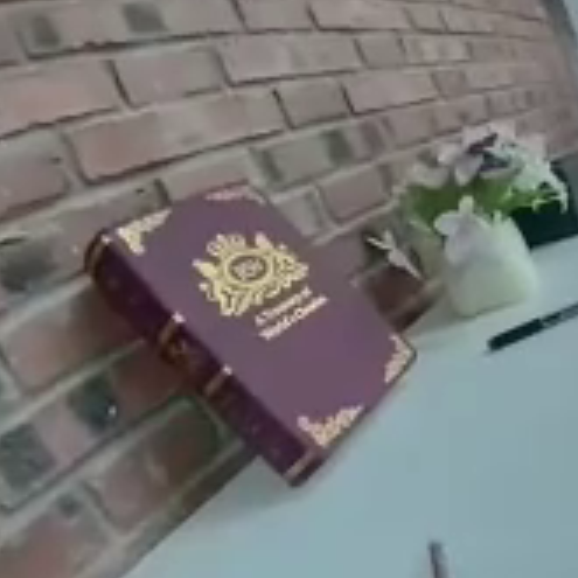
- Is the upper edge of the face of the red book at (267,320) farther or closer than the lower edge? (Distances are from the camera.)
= Farther.
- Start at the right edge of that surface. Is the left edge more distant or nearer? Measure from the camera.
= Nearer.
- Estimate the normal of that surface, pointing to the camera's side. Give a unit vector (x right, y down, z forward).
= (0.41, -0.61, -0.68)
